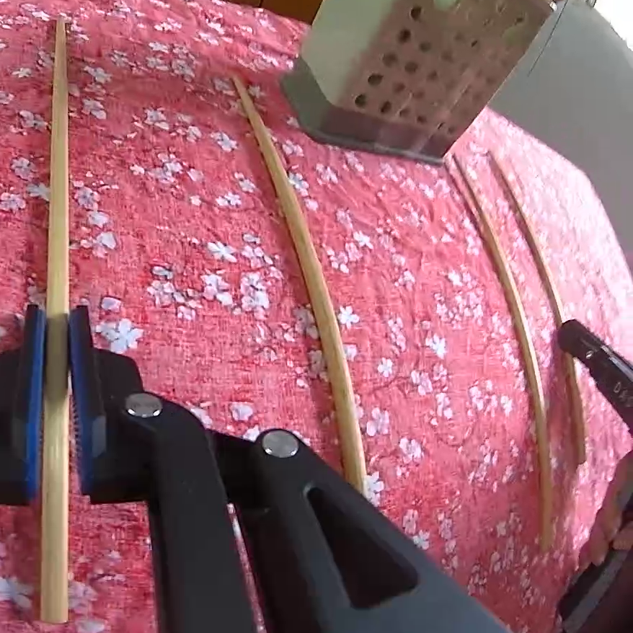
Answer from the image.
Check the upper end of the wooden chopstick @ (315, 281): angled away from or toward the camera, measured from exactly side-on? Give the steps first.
Ends: upper (234, 76); lower (357, 494)
Axis, lower to upper (right, down, forward): x=-0.28, y=-0.91, z=0.31
Result: away

